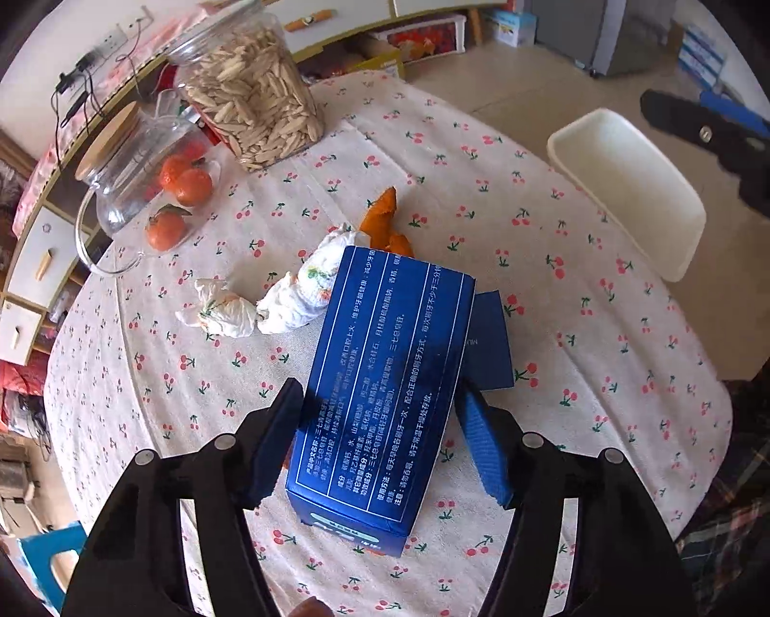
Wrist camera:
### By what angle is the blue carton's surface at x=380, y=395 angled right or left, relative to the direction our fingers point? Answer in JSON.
{"direction": "left", "degrees": 9}

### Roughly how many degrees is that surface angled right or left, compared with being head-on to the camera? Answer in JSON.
{"direction": "left", "degrees": 7}

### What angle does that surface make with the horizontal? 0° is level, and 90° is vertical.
3 deg.

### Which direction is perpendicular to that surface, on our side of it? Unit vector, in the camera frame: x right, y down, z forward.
x=-0.11, y=-0.23, z=-0.97

